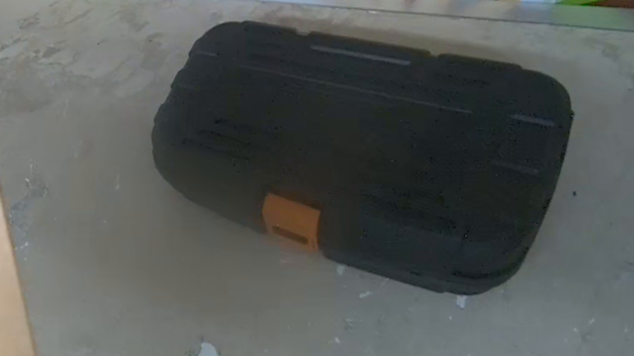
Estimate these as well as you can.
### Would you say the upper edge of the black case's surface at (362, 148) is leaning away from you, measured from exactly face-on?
Yep.

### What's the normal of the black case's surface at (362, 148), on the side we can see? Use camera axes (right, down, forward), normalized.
[-0.03, -0.49, -0.87]

